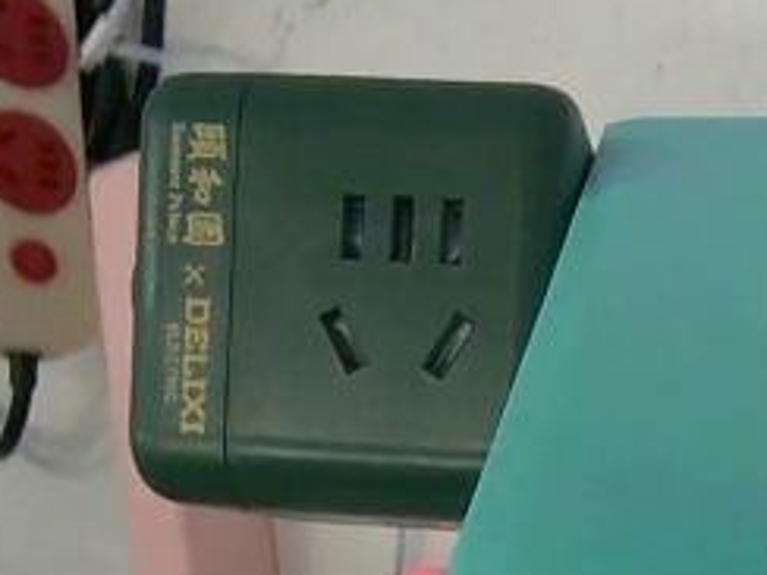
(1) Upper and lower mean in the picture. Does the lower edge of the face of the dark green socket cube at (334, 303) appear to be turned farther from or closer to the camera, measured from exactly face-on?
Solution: closer
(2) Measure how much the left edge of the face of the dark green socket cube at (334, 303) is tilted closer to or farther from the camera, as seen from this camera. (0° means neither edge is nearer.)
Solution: farther by 19°
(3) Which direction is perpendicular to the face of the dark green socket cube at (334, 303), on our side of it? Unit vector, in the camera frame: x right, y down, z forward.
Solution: (-0.28, -0.27, -0.92)
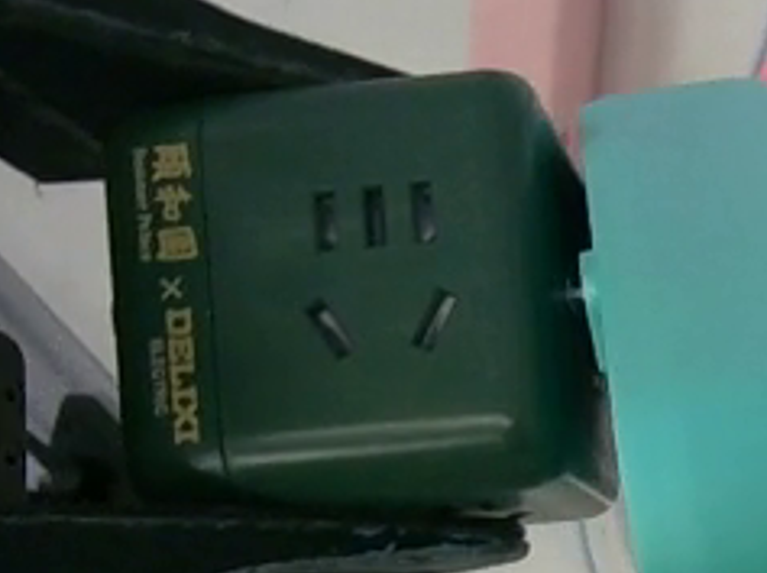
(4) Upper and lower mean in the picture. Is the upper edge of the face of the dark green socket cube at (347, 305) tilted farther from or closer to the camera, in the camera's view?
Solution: farther
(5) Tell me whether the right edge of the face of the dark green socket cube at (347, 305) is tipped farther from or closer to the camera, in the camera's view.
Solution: closer
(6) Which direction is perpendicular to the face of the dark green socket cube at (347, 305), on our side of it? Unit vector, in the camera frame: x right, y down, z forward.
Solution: (-0.28, -0.27, -0.92)
